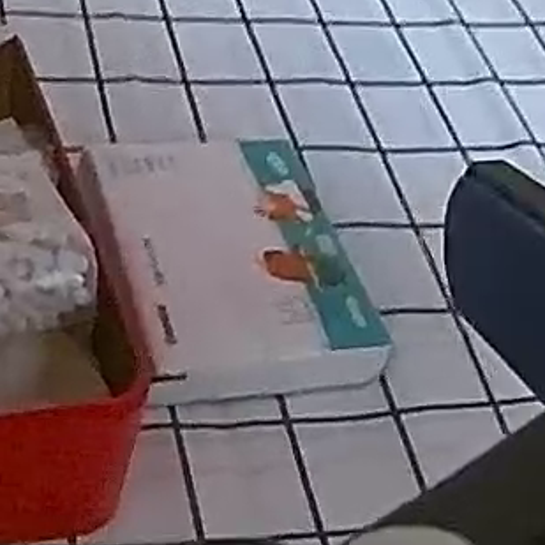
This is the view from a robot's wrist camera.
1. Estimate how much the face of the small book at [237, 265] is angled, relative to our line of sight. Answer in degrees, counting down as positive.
-46
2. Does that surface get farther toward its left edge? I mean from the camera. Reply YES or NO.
NO
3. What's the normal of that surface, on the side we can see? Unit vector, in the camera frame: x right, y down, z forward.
(0.20, -0.71, -0.68)
